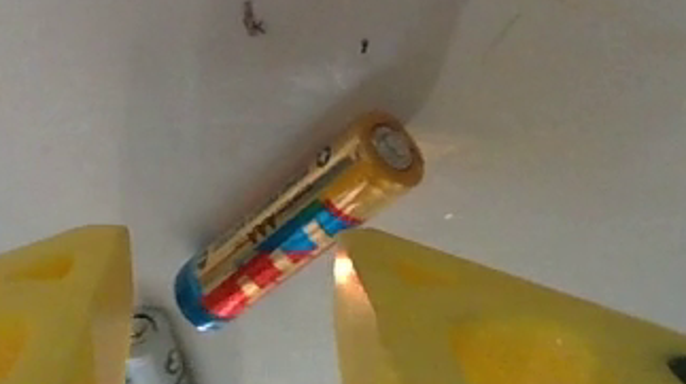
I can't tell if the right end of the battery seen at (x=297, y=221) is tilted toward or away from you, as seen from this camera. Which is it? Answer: Toward
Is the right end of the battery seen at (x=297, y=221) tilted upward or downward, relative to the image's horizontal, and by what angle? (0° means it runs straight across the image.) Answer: 38° up
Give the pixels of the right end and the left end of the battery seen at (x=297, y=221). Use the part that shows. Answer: (x=409, y=133) and (x=182, y=312)
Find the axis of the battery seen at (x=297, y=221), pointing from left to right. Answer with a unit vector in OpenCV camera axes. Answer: x=0.64, y=-0.49, z=-0.59
